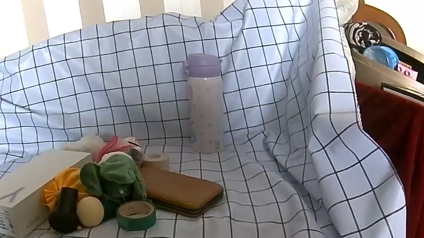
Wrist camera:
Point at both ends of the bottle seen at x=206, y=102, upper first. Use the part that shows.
x=203, y=53 and x=208, y=152
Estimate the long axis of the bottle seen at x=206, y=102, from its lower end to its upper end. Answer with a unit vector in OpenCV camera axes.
x=-0.01, y=-0.97, z=-0.25
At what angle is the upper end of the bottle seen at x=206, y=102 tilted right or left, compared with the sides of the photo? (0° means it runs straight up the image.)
left by 3°
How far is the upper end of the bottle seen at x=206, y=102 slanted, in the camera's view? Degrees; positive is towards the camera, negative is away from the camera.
12
